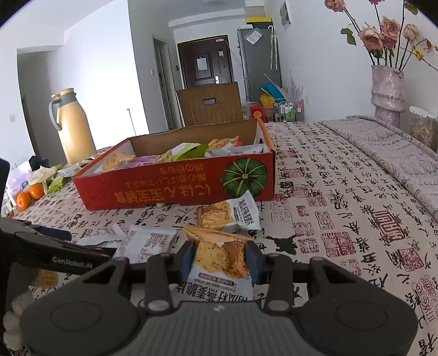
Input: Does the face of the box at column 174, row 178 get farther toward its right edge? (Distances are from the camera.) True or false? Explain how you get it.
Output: Normal (right, down, forward): (-0.09, 0.50, -0.86)
Result: false
